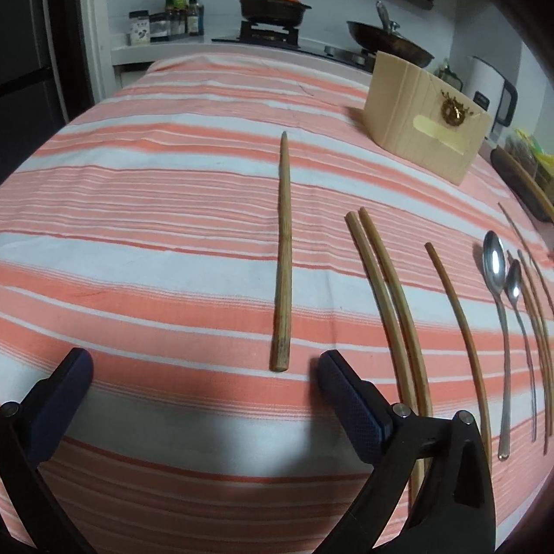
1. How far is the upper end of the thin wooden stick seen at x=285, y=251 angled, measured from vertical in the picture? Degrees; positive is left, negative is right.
-1
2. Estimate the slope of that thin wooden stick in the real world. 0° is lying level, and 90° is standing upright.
0 deg
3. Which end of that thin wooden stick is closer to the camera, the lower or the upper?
Lower
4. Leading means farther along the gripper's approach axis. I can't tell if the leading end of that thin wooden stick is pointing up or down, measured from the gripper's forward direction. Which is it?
Up
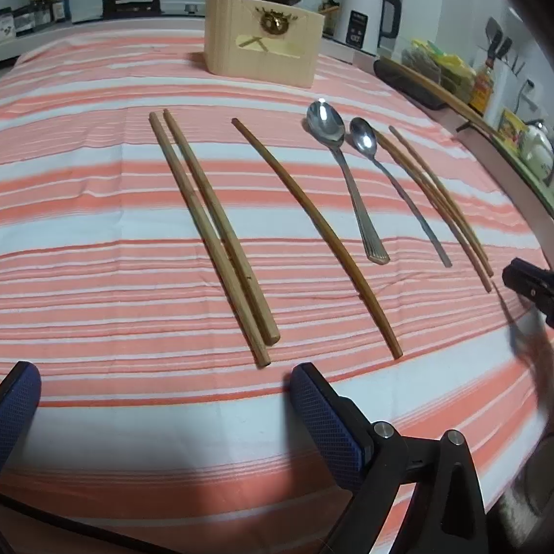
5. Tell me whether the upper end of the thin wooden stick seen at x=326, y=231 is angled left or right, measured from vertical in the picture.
Left
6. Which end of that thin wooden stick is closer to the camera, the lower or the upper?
Lower
